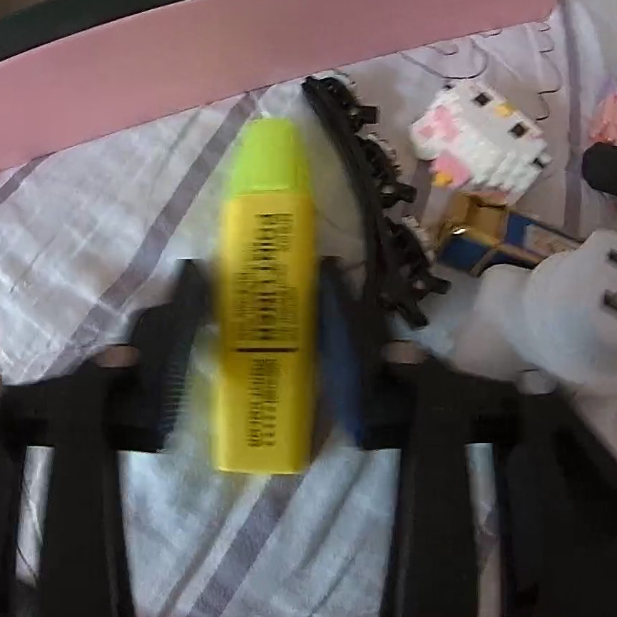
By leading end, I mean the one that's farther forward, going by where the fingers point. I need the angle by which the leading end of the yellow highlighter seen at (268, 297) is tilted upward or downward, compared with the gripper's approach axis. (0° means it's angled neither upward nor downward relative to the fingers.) Up by 44 degrees
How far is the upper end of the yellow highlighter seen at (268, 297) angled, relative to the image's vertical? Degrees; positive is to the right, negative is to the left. 1
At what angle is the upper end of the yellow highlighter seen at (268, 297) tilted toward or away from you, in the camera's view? Away by 15 degrees
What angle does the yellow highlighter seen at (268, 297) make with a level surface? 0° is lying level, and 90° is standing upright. 4 degrees
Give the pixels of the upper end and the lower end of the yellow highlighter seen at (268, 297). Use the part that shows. (270, 118) and (264, 473)
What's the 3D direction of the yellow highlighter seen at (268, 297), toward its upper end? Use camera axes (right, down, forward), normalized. (-0.02, -0.98, 0.20)
